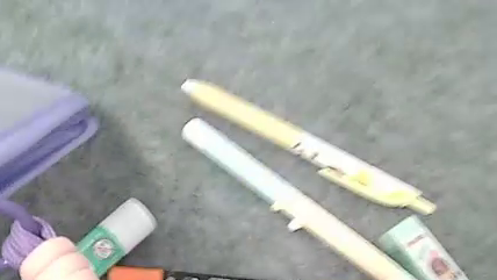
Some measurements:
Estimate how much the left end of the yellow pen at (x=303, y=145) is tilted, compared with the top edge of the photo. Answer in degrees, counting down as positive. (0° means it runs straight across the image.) -29
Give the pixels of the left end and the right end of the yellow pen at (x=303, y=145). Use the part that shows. (x=185, y=80) and (x=430, y=215)
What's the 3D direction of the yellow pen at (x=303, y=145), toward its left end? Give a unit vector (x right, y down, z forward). (-0.85, -0.49, 0.17)
